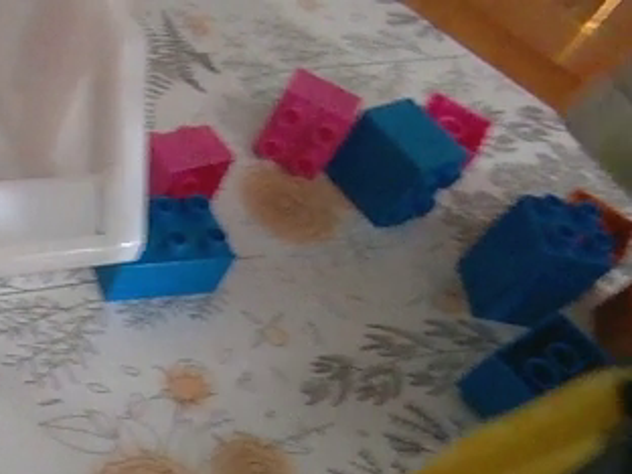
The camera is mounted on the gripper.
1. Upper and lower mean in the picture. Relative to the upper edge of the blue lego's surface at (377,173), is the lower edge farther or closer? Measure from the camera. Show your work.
Normal (right, down, forward): [-0.60, 0.21, -0.77]
Result: farther
